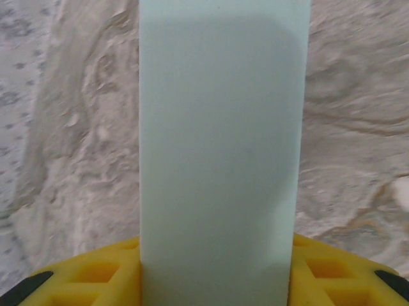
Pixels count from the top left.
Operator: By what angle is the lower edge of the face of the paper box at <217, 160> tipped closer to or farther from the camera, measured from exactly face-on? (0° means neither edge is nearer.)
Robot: farther from the camera by 7 deg
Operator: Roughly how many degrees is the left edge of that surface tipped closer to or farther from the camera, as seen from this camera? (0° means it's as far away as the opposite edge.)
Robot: farther from the camera by 5 deg
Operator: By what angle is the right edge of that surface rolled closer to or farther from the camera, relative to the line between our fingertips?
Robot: closer to the camera by 7 deg
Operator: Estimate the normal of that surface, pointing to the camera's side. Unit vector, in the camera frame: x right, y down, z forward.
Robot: (-0.14, 0.09, -0.99)
